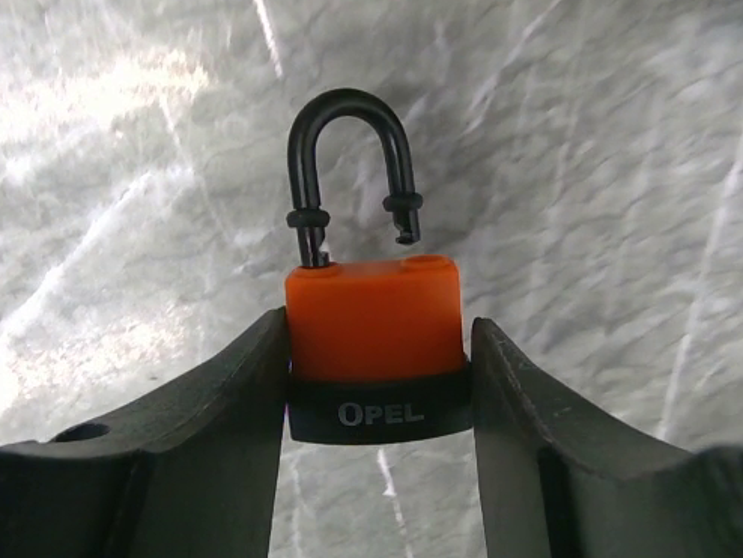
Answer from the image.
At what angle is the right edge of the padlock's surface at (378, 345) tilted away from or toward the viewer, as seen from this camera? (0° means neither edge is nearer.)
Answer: 0°.
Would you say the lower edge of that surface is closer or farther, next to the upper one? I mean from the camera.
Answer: Farther.
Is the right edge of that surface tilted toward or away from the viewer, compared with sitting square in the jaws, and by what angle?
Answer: Away from the viewer by 4°.
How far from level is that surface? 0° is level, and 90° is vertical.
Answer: 17°.
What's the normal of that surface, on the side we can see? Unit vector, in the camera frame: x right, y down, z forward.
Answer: [-0.01, 0.07, -1.00]
